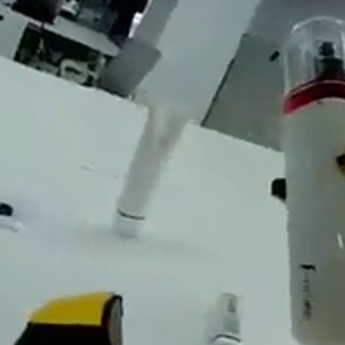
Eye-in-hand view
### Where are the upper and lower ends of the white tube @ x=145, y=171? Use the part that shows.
x=170, y=108 and x=123, y=234

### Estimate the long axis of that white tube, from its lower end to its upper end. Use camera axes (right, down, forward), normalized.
(0.36, -0.87, -0.33)

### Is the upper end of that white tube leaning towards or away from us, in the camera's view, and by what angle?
21° towards us

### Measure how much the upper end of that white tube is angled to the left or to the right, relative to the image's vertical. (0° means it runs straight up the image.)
21° to the right

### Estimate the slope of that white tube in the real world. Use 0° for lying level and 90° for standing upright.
89°

